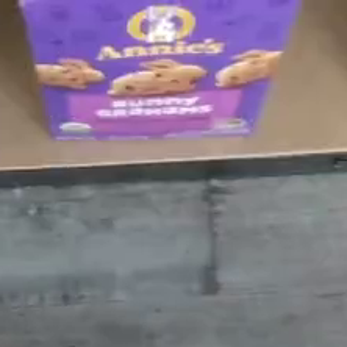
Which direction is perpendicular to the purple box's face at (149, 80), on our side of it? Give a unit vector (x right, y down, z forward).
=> (0.04, 0.95, -0.31)
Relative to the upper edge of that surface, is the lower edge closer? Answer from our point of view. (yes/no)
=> no
